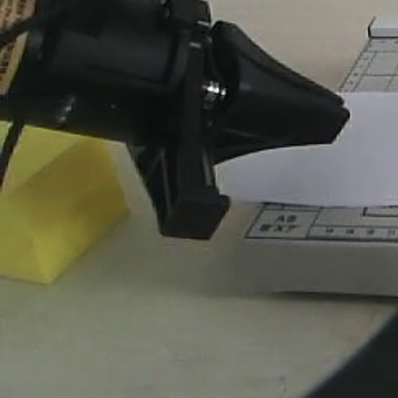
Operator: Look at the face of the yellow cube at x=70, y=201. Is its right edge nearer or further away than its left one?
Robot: Further away.
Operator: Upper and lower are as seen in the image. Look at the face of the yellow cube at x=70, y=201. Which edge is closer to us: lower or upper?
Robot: Upper.
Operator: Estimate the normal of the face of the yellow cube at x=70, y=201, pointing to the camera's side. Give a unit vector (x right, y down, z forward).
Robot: x=0.78, y=0.17, z=-0.60
